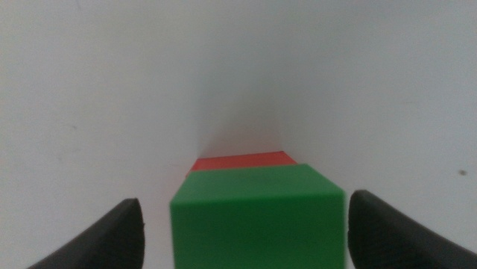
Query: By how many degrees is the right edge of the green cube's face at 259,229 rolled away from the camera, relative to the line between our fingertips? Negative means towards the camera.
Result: 2
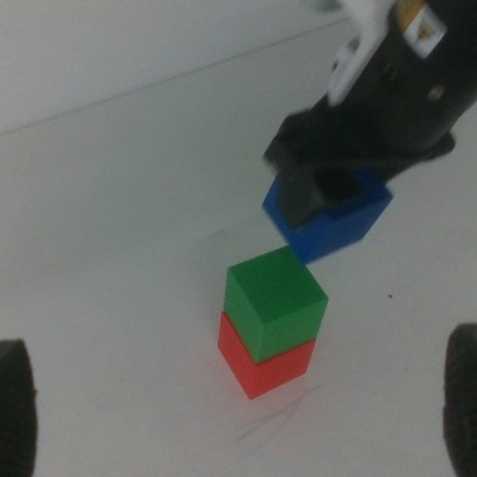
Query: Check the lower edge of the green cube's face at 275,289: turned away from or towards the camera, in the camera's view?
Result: towards
